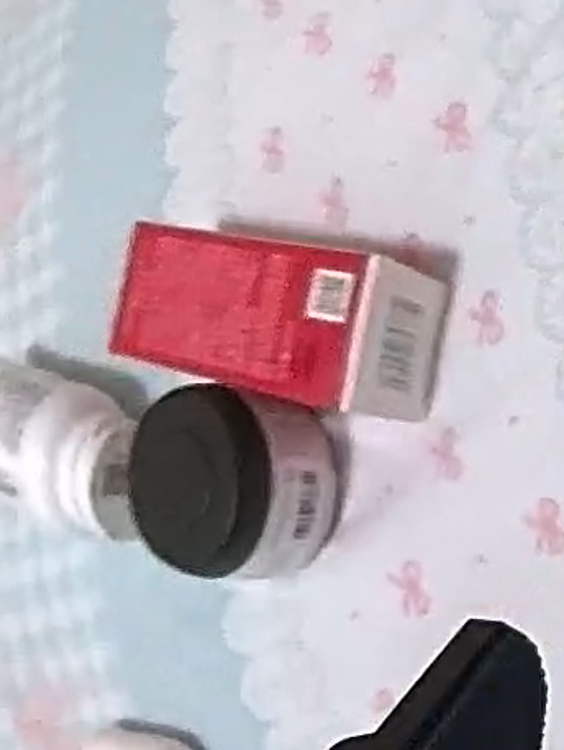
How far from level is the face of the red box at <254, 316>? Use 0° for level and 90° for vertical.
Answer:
3 deg
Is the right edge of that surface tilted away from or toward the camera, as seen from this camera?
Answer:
toward the camera
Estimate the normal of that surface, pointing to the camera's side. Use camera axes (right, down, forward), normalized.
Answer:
x=-0.62, y=-0.13, z=-0.77
